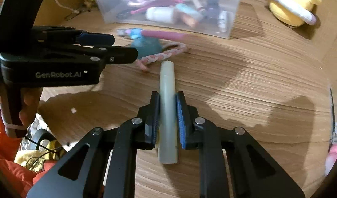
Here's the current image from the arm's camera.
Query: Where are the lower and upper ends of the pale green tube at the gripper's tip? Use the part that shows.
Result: (168, 164) and (168, 60)
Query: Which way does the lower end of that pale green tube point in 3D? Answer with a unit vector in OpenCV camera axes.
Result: [0.00, 0.92, -0.40]
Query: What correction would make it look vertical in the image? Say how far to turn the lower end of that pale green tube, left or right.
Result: 0°
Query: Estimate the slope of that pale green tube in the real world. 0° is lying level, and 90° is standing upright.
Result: 3°
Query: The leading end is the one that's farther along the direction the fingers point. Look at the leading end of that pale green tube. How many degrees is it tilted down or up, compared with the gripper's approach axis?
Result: 36° up
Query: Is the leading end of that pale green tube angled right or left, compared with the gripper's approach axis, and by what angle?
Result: 1° right
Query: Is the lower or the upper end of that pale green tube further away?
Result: upper
